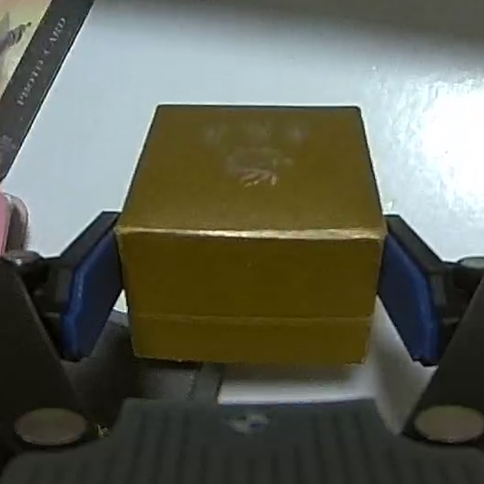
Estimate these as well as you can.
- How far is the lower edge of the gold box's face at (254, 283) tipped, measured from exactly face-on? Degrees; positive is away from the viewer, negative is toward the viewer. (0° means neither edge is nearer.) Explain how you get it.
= Normal (right, down, forward): x=-0.04, y=0.61, z=-0.79
Result: 41
